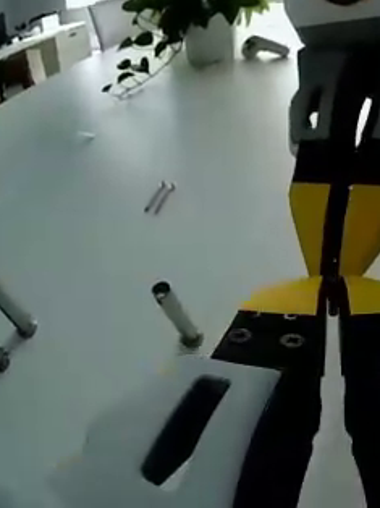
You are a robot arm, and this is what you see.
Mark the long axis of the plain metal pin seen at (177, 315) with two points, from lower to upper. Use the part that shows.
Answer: (198, 346) and (157, 283)
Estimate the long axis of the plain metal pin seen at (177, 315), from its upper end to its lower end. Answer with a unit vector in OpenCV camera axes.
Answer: [0.27, 0.67, 0.70]
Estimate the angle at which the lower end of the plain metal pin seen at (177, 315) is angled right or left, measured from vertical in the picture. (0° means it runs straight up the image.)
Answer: 33 degrees right.
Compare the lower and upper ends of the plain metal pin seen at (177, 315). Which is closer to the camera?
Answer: The upper end.
